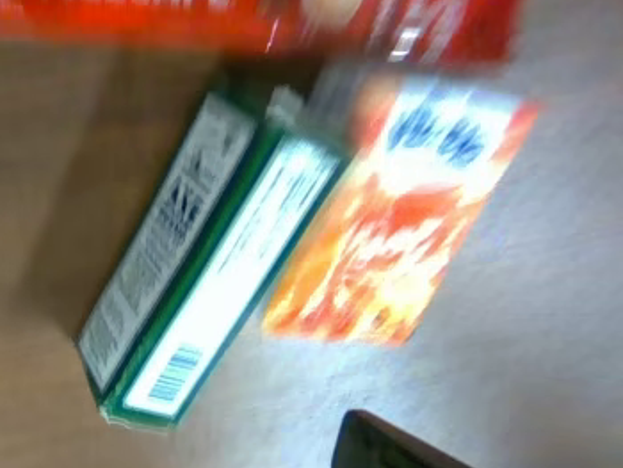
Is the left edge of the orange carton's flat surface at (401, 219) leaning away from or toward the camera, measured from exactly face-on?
Toward.
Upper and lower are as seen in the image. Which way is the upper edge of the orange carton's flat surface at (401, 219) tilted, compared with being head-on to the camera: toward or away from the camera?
Toward.
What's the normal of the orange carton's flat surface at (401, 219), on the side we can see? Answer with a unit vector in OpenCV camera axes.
[0.48, 0.45, -0.76]
